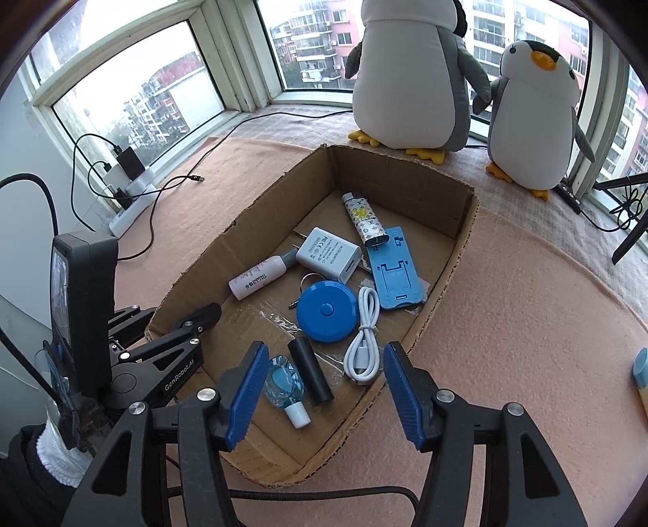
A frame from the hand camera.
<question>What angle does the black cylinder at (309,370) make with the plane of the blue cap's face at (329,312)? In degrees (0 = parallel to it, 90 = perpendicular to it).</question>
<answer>8 degrees</answer>
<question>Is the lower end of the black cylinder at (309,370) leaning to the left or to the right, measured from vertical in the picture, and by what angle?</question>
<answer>To the right by 22 degrees</answer>
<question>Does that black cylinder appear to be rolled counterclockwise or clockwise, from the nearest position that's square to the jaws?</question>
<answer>Counterclockwise</answer>
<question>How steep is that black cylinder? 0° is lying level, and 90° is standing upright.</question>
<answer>1 degree</answer>
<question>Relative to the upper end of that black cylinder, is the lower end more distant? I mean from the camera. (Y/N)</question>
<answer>N</answer>
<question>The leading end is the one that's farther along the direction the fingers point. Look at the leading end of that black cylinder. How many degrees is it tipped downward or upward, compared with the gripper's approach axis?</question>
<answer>Upward by 43 degrees</answer>
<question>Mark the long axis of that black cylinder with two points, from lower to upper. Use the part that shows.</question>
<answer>(323,403) and (297,337)</answer>
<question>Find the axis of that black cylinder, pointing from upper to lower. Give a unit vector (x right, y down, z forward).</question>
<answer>x=0.37, y=0.75, z=-0.55</answer>
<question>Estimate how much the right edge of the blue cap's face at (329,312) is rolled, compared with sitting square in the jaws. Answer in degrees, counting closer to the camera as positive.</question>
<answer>8</answer>
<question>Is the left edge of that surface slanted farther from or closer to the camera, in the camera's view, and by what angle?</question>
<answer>Farther from the camera by 7 degrees</answer>
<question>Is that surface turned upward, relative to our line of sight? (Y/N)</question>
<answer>Y</answer>
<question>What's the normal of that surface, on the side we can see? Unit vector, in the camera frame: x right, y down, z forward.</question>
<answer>x=-0.14, y=-0.42, z=-0.90</answer>
